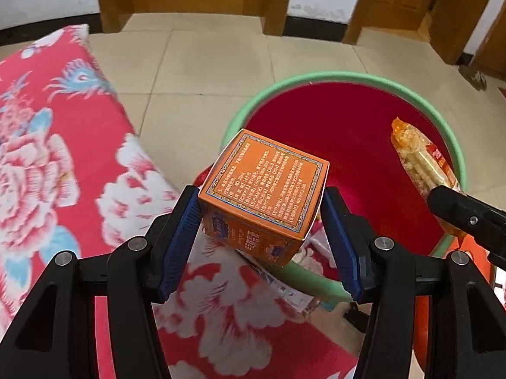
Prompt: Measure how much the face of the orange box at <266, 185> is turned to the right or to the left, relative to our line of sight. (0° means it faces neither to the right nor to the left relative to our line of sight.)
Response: Right by 8 degrees.

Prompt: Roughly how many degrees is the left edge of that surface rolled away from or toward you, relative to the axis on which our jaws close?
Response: Toward by 6 degrees.

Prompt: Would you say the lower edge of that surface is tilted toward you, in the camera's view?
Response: Yes.

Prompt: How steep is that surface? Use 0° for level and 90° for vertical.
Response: 1 degree.

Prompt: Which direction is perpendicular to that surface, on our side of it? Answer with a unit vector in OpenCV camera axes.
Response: x=0.08, y=-0.46, z=-0.88

